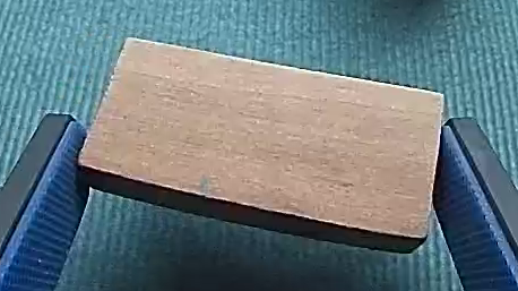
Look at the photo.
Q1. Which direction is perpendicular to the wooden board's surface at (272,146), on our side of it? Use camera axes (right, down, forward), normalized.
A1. (0.00, -0.41, -0.91)

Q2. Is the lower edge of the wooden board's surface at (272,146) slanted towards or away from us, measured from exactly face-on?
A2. towards

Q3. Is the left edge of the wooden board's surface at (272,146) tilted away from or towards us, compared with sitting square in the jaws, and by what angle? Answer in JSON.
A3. {"direction": "away", "degrees": 1}

